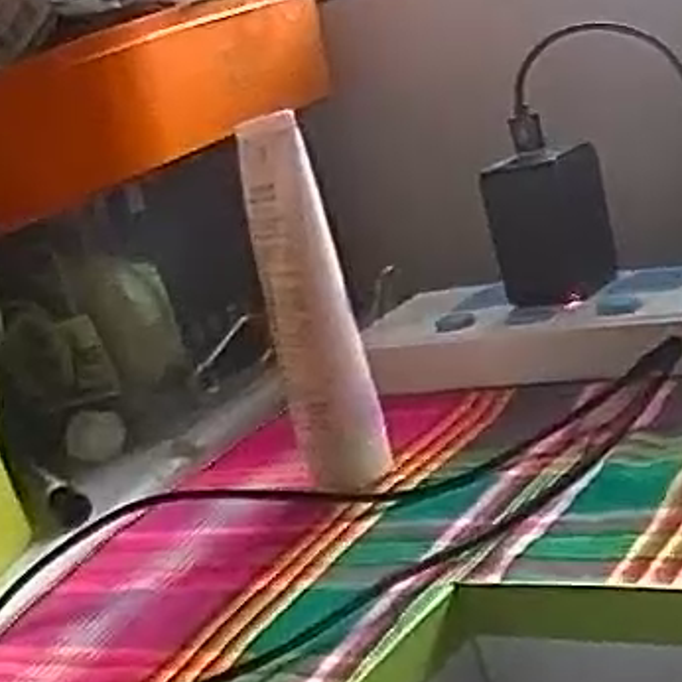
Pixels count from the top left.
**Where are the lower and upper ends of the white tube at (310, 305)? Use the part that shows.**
(362, 492) and (265, 117)

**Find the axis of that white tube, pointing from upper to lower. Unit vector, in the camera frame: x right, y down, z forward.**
x=0.28, y=0.94, z=0.20

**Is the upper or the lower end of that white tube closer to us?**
Upper

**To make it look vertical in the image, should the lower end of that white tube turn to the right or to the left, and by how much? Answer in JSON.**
{"turn": "left", "degrees": 15}

